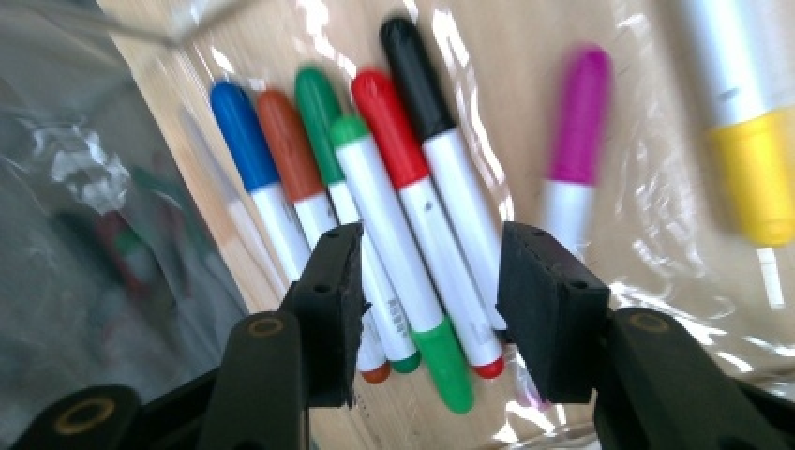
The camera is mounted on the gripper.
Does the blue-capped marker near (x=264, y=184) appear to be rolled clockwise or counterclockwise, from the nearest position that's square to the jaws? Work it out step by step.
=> Ends: upper (x=221, y=82); lower (x=303, y=276)
Axis, lower to upper (right, down, forward): x=-0.34, y=-0.92, z=-0.19
Fingers: x=-0.01, y=-0.29, z=0.96
Result: Counterclockwise
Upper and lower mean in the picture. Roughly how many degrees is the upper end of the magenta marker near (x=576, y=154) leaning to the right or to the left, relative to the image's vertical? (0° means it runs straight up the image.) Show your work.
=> Ends: upper (x=594, y=45); lower (x=559, y=253)
Result: 10° to the right
